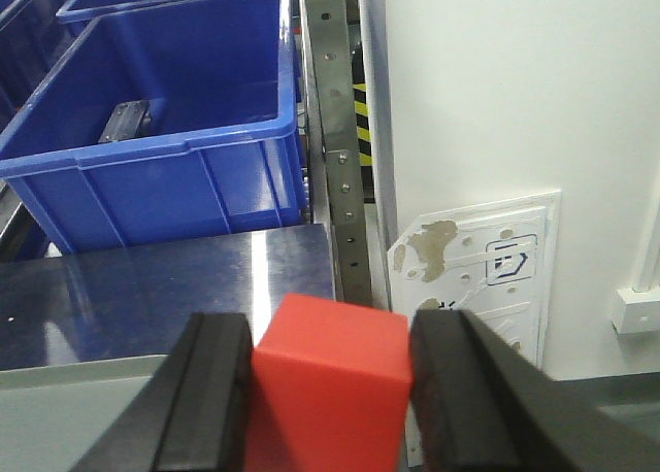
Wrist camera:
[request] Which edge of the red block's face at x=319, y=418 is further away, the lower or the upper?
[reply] lower
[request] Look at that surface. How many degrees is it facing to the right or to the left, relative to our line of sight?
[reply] left by 2°
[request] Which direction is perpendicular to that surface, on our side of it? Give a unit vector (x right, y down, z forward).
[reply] (-0.01, 0.35, -0.94)
